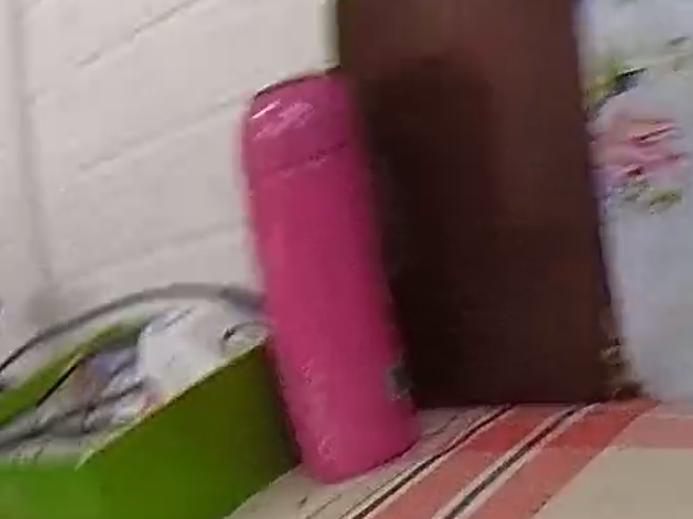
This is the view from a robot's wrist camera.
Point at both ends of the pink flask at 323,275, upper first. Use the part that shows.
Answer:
304,76 and 361,472
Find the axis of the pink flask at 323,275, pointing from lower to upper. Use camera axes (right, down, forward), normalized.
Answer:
(-0.21, -0.98, -0.07)
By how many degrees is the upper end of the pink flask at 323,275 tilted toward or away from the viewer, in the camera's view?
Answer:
Toward by 5°
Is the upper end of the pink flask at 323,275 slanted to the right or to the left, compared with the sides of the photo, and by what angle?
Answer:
Left by 8°
